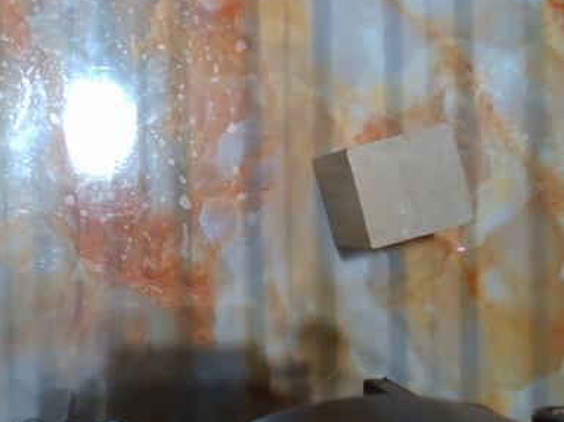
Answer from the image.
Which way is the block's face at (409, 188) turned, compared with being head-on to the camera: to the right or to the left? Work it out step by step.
Normal (right, down, forward): x=0.25, y=-0.02, z=-0.97
Result: Right

